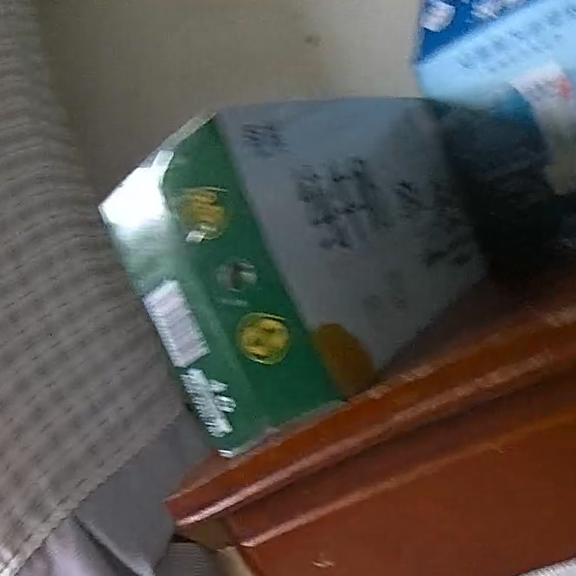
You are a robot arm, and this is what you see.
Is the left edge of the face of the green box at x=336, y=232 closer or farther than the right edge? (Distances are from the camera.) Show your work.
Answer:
Normal (right, down, forward): [0.72, -0.37, -0.59]
Result: Closer
